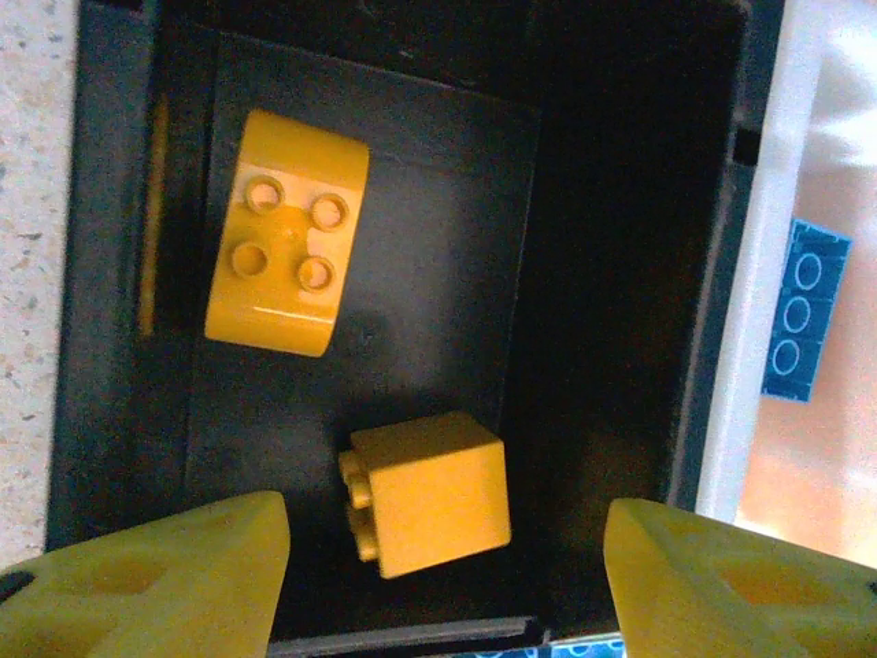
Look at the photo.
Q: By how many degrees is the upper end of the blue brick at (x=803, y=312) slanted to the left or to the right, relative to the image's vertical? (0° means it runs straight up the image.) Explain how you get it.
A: Ends: upper (x=821, y=220); lower (x=786, y=399)
Result: 11 deg right.
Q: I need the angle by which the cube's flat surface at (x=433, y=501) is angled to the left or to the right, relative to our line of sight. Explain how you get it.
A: Normal (right, down, forward): [0.31, 0.14, -0.94]
Result: 19 deg right.
